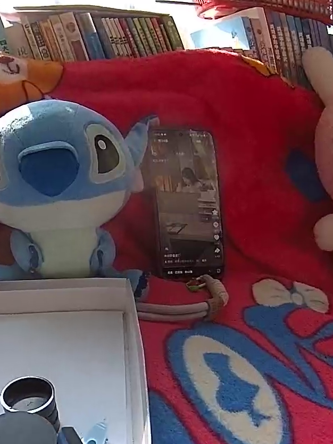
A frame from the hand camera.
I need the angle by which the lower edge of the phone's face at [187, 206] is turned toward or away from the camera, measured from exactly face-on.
Toward the camera by 5°.
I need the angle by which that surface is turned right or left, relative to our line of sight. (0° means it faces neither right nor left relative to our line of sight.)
Right by 17°.
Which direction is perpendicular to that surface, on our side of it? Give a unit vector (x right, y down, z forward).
x=0.23, y=-0.04, z=-0.97
